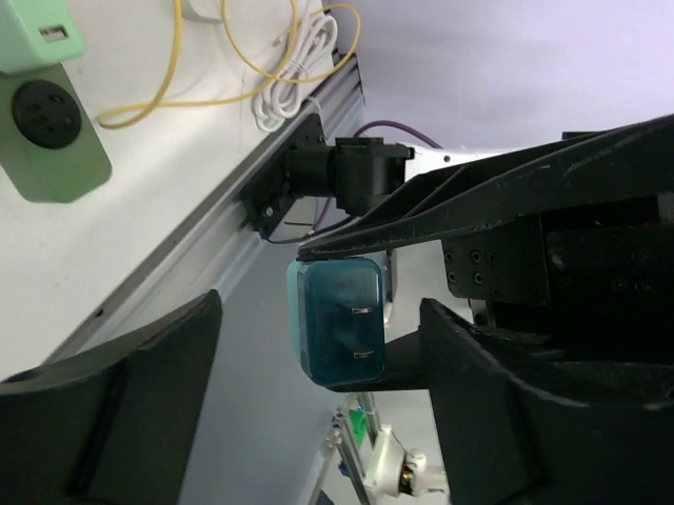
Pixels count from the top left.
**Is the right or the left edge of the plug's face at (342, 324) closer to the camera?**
Left.

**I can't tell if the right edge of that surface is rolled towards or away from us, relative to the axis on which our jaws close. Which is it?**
Away.

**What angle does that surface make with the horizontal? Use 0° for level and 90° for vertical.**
55 degrees.

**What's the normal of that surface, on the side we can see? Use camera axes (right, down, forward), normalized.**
[0.21, -0.01, -0.98]

